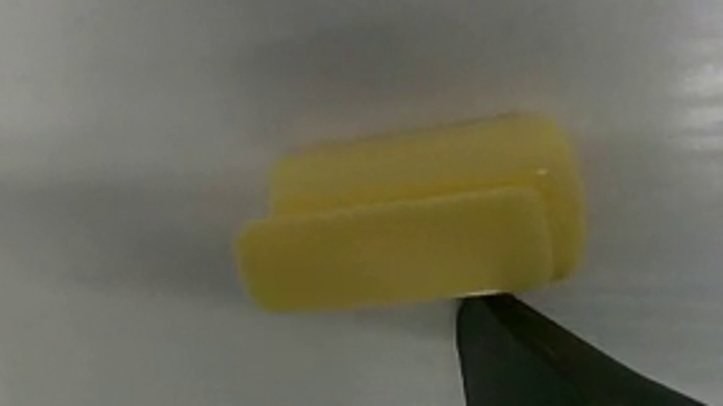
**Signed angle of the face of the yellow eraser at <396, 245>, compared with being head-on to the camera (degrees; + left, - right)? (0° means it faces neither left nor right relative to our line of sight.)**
5

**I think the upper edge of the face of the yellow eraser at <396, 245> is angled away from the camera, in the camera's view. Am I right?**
no

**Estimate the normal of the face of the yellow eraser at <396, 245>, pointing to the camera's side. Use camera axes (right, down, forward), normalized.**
x=-0.10, y=0.43, z=-0.90

